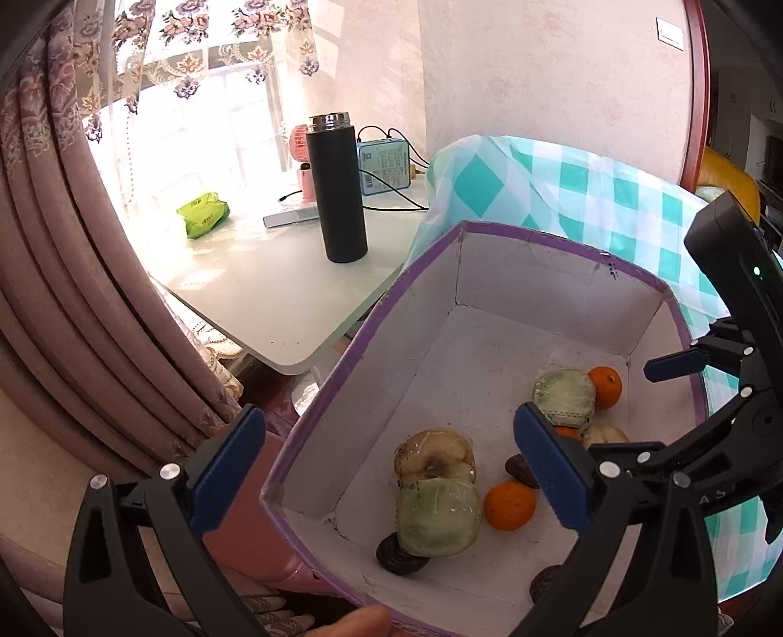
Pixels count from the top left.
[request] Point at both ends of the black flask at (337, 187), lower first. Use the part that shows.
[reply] (348, 262) and (328, 113)
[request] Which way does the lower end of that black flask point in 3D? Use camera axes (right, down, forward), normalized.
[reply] [0.05, 0.74, 0.67]
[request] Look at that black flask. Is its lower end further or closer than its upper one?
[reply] further
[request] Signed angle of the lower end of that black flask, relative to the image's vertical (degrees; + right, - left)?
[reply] 8
